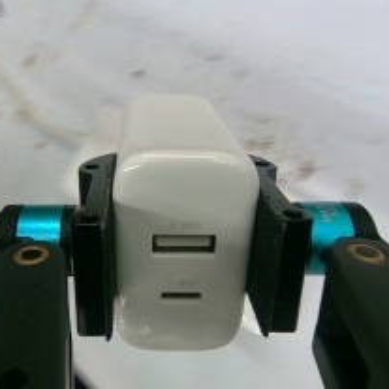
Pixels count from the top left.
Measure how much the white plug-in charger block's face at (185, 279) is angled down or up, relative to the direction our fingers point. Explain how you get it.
Normal (right, down, forward): (0.14, 0.39, -0.91)
Fingers: (-0.15, -0.38, 0.91)
Result: 1° down.
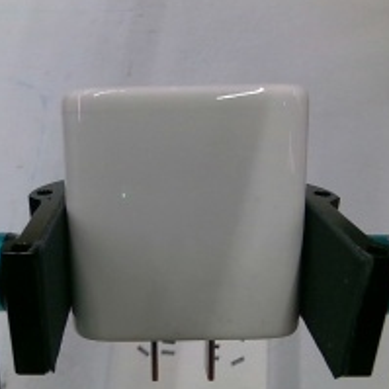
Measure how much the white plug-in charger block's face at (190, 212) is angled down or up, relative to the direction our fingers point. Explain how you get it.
Normal (right, down, forward): (0.10, 0.18, -0.98)
Fingers: (-0.12, -0.27, 0.96)
Result: 5° up.
